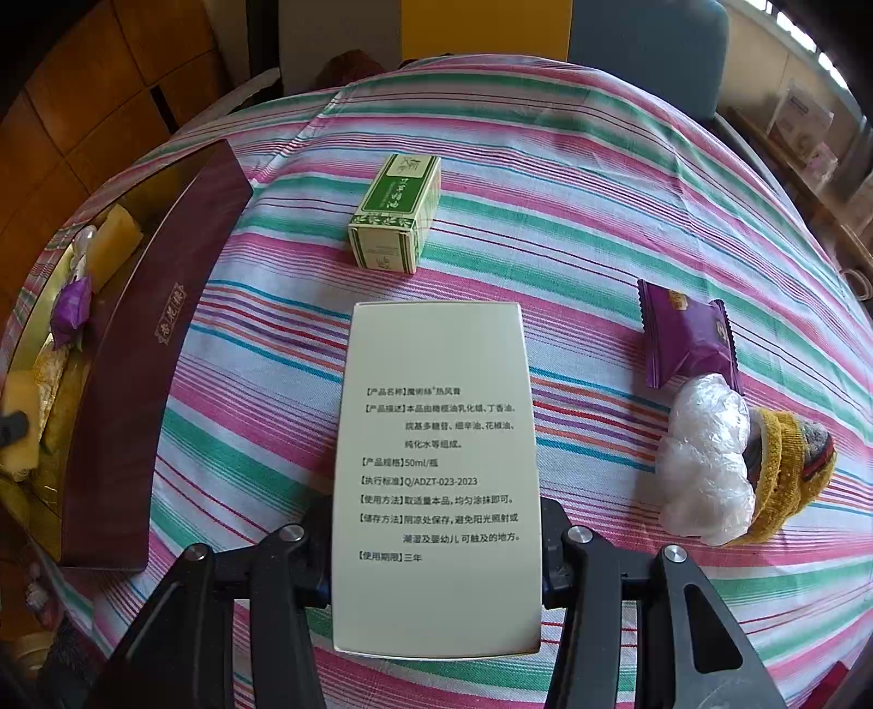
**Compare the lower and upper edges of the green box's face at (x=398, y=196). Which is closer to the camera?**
Lower

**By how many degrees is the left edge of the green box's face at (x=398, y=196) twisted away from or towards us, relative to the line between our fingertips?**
2° away

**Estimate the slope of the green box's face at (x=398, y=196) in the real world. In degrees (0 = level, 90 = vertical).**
1°

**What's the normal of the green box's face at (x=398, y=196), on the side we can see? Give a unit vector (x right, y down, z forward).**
[-0.02, -0.43, -0.90]

